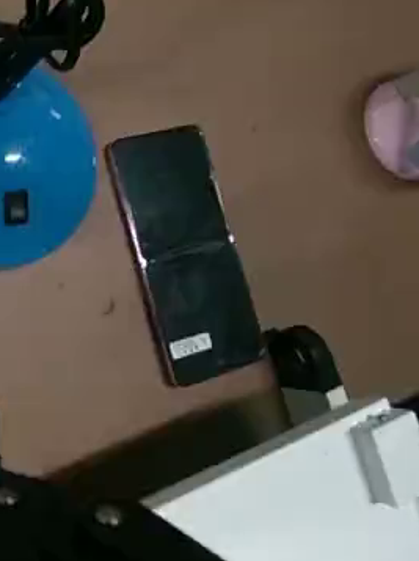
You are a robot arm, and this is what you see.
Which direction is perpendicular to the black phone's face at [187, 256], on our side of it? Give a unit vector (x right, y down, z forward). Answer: (0.56, -0.08, -0.82)
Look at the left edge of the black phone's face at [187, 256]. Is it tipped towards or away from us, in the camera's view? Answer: Towards us.
